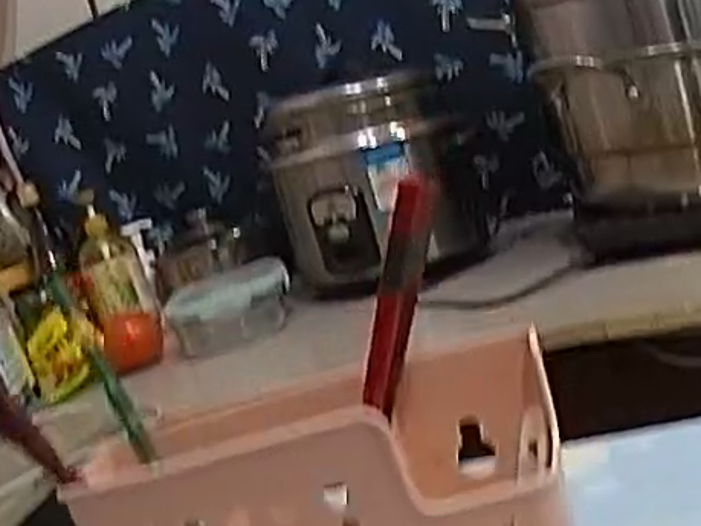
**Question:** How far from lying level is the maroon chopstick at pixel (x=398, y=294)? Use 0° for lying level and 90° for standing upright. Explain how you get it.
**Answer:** Ends: upper (x=422, y=174); lower (x=374, y=415)
Axis, lower to upper (right, down, forward): x=0.16, y=-0.97, z=-0.19
Up: x=-0.31, y=-0.94, z=-0.13
Result: 63°.

